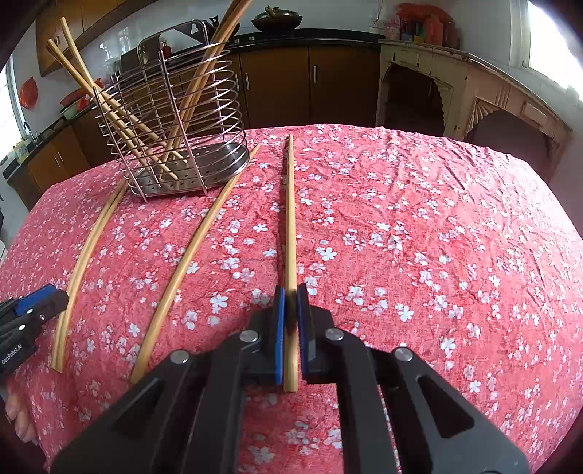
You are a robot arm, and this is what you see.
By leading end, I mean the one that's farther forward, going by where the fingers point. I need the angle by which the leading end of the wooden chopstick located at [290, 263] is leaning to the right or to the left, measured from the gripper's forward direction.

0 degrees.

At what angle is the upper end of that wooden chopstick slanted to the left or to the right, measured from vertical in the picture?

0 degrees.

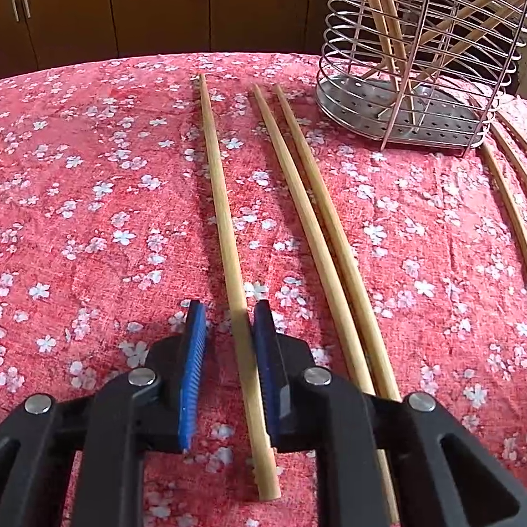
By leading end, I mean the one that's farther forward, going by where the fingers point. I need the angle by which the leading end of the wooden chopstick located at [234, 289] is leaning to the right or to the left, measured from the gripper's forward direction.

To the left by 9 degrees.

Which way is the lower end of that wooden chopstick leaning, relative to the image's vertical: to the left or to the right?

To the right.

